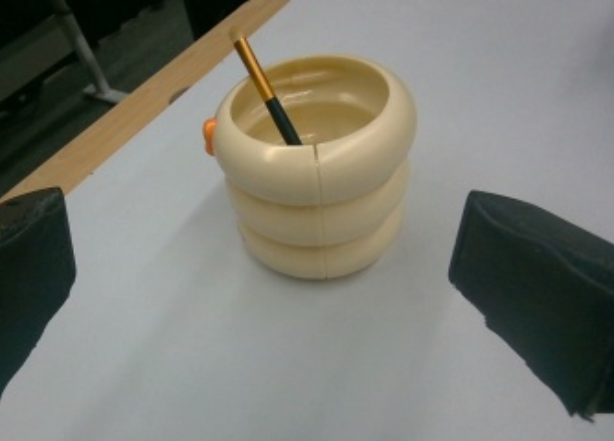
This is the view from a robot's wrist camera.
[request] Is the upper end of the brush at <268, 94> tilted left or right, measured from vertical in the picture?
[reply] left
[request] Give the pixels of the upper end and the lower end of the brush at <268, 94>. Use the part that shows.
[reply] <238, 38> and <296, 146>
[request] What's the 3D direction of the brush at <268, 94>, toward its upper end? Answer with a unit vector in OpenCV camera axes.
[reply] [-0.46, -0.84, -0.29]
